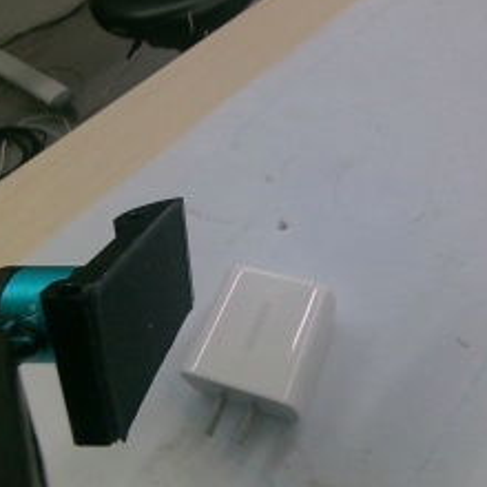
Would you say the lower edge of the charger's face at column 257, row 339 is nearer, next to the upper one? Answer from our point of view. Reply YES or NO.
YES
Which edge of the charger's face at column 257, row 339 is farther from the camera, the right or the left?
Left.
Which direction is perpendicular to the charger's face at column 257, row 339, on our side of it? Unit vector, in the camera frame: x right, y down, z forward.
(-0.21, -0.53, -0.82)
